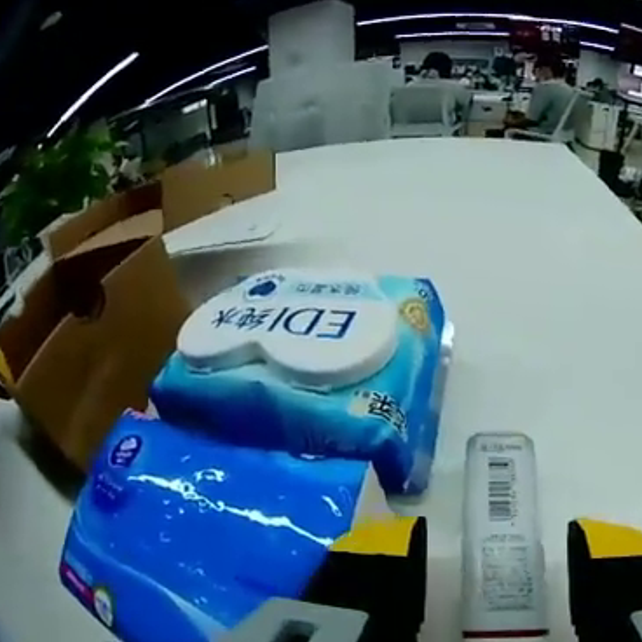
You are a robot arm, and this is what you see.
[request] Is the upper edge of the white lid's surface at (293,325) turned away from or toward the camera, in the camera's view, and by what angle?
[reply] 54° away
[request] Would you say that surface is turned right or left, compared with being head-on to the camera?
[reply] left
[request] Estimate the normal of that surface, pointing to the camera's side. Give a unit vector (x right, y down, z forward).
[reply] (-0.23, -0.78, -0.58)
